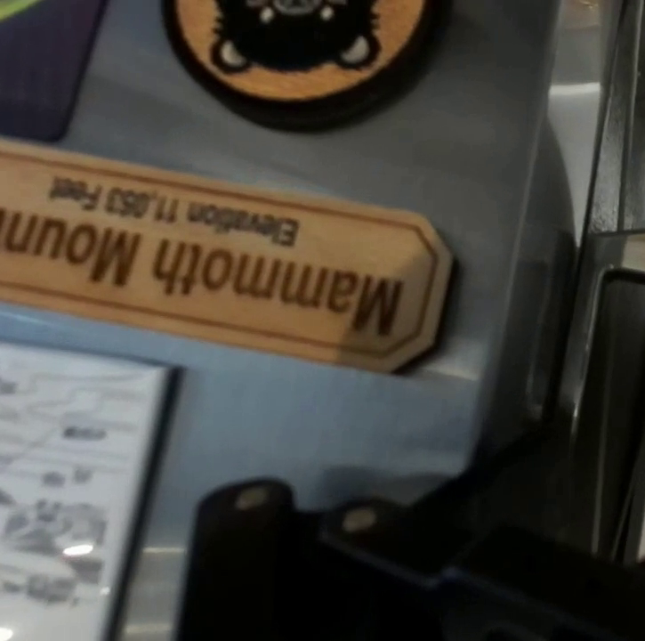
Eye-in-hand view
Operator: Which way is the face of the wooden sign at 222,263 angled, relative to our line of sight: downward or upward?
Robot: upward
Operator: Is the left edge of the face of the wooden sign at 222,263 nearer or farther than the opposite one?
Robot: farther
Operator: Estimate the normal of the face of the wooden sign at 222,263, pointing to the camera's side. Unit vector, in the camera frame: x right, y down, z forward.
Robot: [-0.38, -0.15, -0.91]
